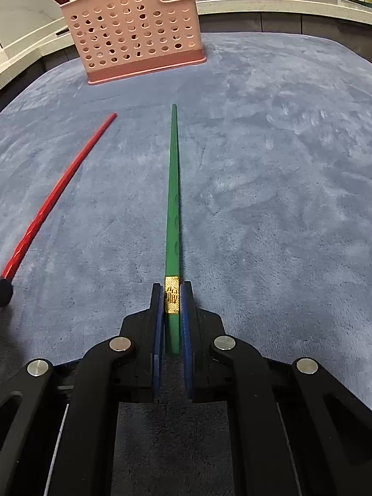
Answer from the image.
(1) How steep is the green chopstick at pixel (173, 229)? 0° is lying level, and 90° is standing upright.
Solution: 5°
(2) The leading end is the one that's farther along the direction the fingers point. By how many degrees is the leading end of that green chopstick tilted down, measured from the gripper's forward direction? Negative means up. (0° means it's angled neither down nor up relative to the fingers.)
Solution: -34
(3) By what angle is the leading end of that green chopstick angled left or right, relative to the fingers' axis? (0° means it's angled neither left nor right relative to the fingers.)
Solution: 0°
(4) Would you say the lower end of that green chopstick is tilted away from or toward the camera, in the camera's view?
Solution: toward
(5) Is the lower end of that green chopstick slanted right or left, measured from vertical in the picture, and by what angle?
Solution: 0°
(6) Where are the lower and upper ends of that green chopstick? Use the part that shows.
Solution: (172, 354) and (174, 104)
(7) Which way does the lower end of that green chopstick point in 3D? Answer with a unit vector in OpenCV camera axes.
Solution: x=0.02, y=0.80, z=-0.60
